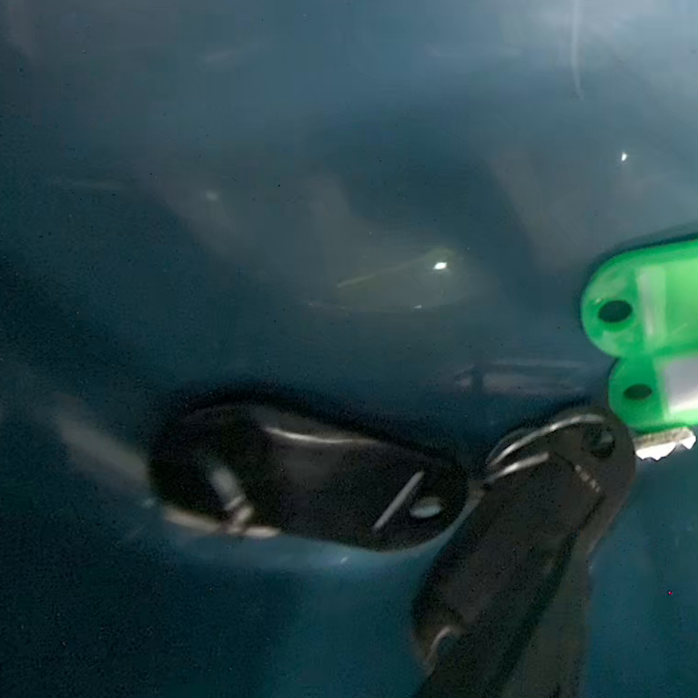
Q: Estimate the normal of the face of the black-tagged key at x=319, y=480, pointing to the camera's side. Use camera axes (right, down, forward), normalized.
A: [-0.33, 0.36, -0.87]
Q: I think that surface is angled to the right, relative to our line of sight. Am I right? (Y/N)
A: N
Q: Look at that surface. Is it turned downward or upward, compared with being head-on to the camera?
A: down
